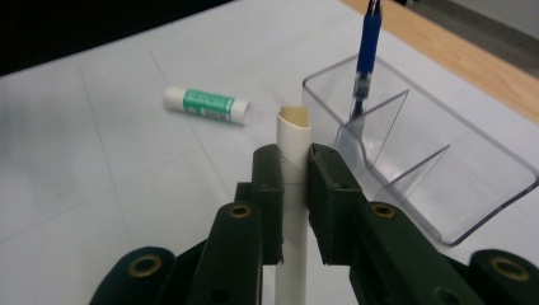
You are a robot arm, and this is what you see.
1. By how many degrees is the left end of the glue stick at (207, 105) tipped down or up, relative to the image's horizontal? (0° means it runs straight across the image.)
Up by 12°.
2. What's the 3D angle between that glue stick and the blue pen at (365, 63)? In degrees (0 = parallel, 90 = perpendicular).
84°.
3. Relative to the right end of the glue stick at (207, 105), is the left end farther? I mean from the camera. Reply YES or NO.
YES
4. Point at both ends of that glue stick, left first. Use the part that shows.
(163, 95) and (248, 114)
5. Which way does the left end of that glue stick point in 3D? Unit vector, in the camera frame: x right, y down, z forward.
x=-0.95, y=-0.23, z=0.21
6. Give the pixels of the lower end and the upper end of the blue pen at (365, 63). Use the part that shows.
(356, 118) and (376, 0)
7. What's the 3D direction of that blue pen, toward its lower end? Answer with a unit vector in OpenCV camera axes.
x=0.01, y=0.86, z=0.51
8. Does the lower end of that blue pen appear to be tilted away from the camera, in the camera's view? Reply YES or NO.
YES
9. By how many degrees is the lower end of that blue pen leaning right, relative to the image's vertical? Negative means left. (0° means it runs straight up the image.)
-9
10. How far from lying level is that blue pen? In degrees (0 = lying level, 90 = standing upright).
65°.
